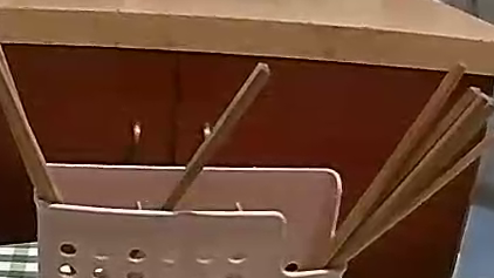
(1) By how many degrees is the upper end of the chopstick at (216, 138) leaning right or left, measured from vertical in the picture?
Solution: Right by 36 degrees.
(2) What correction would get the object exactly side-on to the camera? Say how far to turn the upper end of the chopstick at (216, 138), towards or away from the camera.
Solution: Turn it away from the camera by 23 degrees.
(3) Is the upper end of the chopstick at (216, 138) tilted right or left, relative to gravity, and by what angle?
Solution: Right by 28 degrees.
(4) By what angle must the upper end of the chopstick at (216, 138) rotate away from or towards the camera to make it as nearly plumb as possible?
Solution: Turn it away from the camera by 8 degrees.
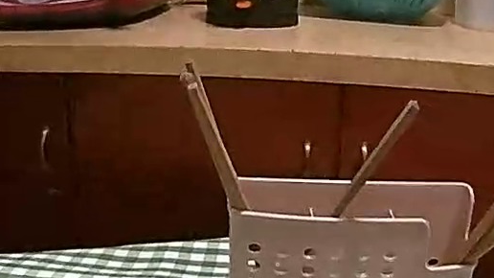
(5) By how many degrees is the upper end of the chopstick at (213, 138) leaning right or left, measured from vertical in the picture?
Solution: Left by 21 degrees.
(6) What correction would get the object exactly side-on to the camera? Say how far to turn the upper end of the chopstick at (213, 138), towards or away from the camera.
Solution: Turn it away from the camera by 34 degrees.
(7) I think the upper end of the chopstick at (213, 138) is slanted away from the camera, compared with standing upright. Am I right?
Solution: No.
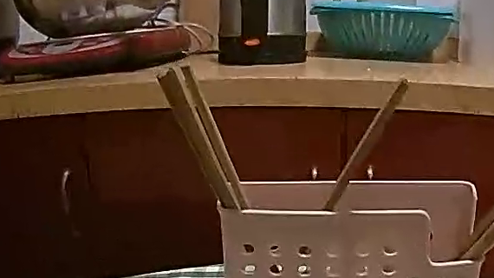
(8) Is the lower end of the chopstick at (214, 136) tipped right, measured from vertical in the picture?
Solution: Yes.
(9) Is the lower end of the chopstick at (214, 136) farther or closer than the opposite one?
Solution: Farther.
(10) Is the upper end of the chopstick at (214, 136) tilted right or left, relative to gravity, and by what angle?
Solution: Left by 20 degrees.
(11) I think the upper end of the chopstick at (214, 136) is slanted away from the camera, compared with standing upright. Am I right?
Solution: No.
